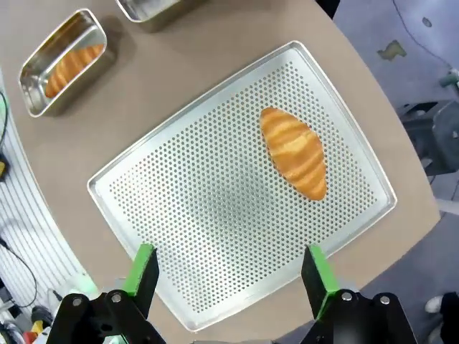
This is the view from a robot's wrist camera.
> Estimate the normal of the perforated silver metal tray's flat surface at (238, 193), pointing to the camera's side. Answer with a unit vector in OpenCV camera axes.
x=-0.05, y=0.03, z=-1.00
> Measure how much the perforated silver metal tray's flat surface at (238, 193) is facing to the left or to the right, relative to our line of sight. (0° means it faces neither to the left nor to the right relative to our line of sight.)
left by 1 degree
